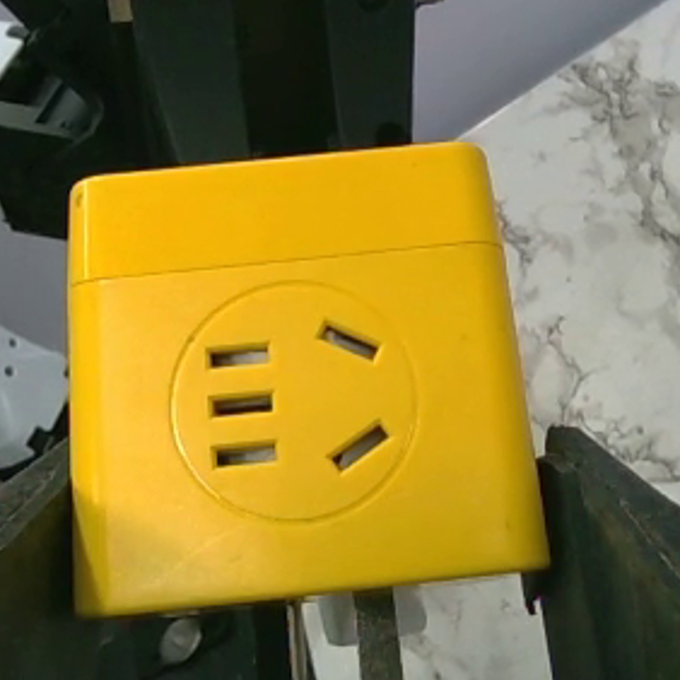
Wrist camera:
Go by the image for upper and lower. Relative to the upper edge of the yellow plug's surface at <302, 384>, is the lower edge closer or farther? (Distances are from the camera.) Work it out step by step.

Normal (right, down, forward): x=-0.03, y=-0.31, z=-0.95
Result: closer

